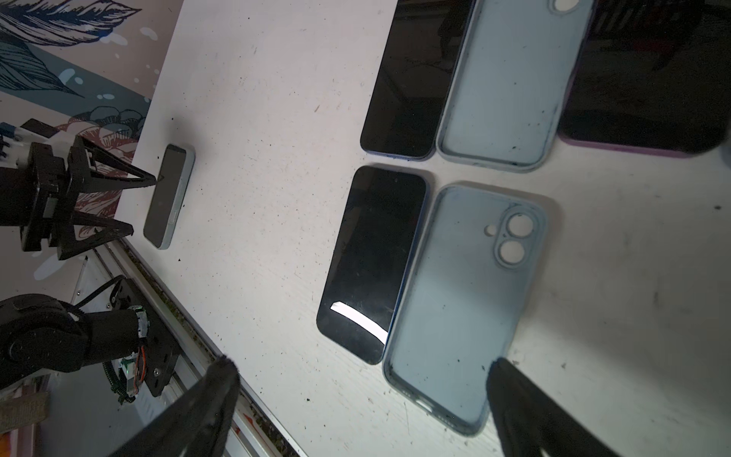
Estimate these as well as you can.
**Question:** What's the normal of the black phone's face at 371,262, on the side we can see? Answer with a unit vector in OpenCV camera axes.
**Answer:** (-0.49, -0.11, -0.87)

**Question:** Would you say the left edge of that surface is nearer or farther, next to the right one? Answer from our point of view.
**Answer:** Farther.

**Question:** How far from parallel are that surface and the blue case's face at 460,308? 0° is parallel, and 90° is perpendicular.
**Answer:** 1°.

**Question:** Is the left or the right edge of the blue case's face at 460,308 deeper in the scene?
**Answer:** Left.

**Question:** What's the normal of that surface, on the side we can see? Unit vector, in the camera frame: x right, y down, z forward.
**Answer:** (-0.47, -0.13, -0.87)

